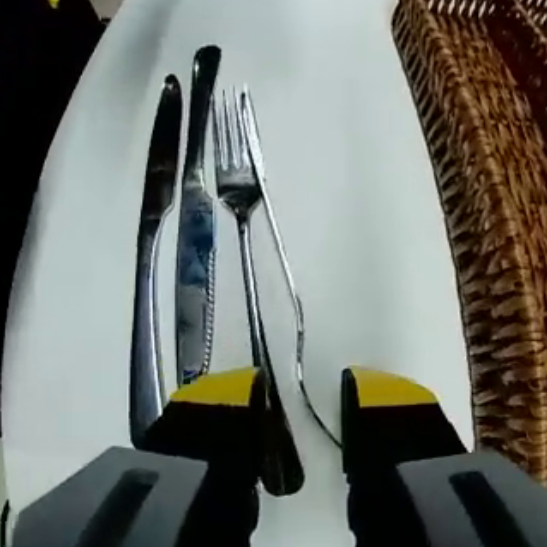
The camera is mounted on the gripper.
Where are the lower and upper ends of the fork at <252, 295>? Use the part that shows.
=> <291, 493> and <225, 91>
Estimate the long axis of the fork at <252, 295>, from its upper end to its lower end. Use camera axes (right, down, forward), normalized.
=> x=0.17, y=0.95, z=-0.28
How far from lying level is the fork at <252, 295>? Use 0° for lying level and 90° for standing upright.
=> 0°.
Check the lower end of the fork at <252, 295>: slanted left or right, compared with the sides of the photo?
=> Right.
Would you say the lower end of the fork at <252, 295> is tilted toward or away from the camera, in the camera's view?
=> Toward.
